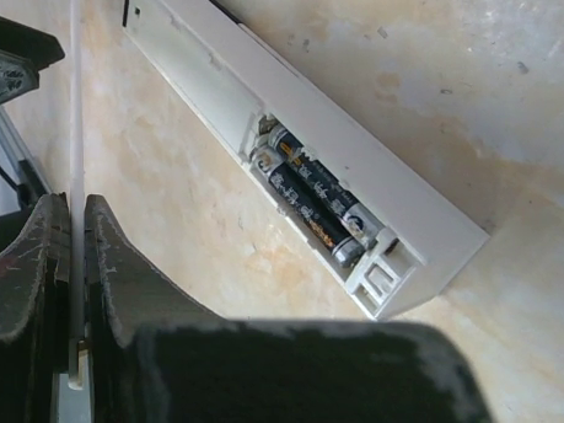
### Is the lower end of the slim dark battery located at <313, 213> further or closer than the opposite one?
closer

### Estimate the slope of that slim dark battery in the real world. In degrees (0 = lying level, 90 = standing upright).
1 deg

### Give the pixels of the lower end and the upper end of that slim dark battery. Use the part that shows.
<355, 262> and <273, 168>

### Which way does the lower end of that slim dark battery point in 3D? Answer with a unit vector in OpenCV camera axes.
[0.56, 0.72, -0.41]

